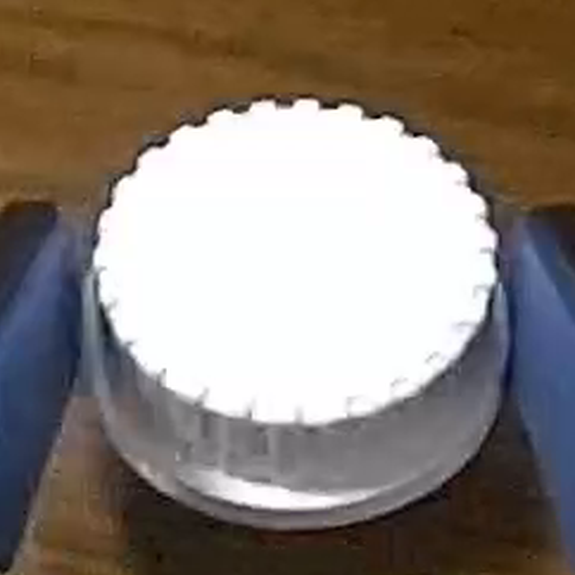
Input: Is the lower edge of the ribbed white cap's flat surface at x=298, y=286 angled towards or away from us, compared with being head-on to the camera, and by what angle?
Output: 39 degrees towards
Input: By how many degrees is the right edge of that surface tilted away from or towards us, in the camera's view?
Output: 3 degrees away
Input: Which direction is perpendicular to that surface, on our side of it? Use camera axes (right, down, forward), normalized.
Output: x=0.04, y=-0.63, z=-0.78
